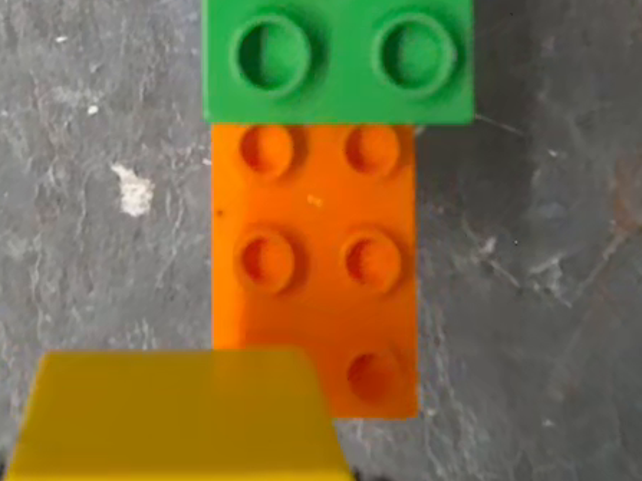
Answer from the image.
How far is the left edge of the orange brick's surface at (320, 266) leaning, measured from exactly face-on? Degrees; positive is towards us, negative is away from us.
6

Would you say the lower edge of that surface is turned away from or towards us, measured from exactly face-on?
Away

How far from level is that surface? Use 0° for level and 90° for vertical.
1 degree

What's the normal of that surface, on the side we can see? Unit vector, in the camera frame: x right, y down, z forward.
(0.10, 0.24, -0.97)

